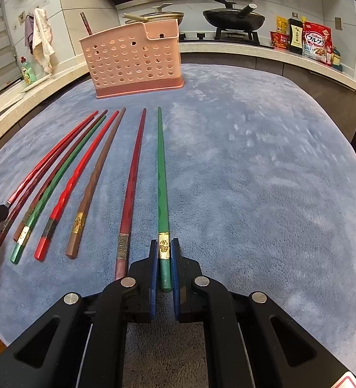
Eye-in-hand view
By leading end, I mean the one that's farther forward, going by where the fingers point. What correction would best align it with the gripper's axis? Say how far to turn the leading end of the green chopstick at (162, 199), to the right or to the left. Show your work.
Ends: upper (159, 106); lower (166, 291)
Axis, lower to upper (right, down, forward): (-0.08, -0.76, 0.64)
Fingers: (-0.07, -0.22, 0.97)
Result: turn it to the right by 3°
